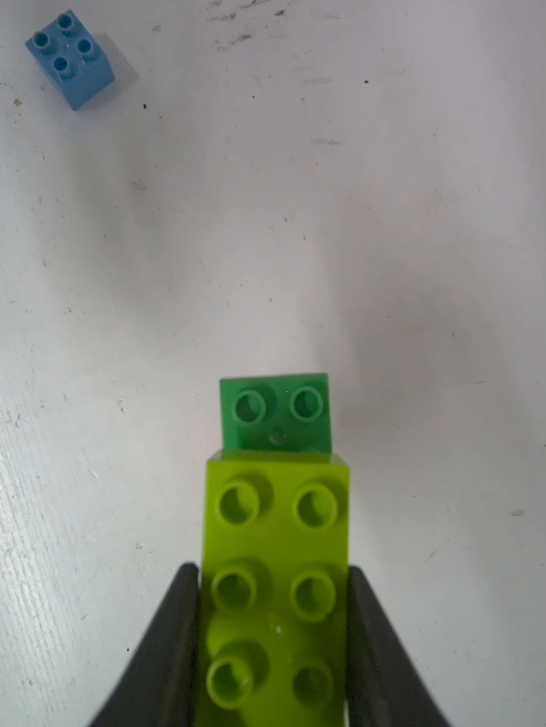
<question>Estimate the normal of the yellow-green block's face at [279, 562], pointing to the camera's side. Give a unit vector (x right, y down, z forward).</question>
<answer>(0.04, -0.09, -1.00)</answer>
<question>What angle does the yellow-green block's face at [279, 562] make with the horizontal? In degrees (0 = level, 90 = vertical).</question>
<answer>6°.</answer>
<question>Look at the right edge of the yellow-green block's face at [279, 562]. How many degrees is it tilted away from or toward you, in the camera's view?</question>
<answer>Away from me by 3°.</answer>
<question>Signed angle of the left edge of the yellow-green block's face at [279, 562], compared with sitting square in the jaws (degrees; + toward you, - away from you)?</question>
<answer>2</answer>
